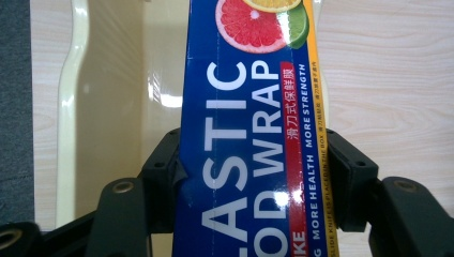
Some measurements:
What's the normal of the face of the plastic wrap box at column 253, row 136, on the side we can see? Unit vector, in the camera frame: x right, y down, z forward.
(0.01, -0.27, -0.96)
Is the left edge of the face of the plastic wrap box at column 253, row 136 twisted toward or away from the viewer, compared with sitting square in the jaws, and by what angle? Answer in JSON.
{"direction": "toward", "degrees": 1}
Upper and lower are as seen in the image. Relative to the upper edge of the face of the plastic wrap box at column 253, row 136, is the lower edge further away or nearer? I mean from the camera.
Nearer.
